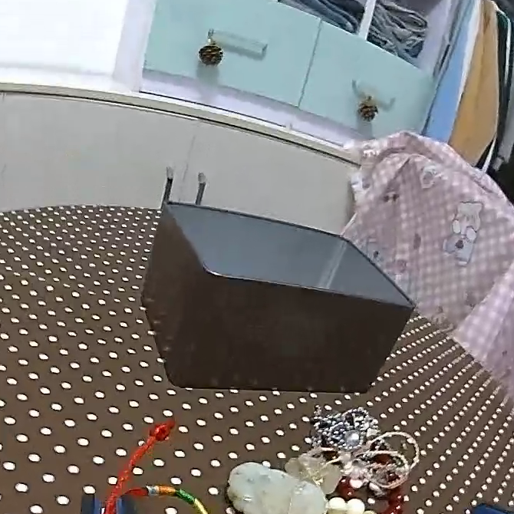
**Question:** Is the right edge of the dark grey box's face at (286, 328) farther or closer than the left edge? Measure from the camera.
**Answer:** Farther

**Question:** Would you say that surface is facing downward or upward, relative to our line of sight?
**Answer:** Down

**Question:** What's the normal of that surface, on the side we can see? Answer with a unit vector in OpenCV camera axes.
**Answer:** [0.38, 0.47, -0.80]

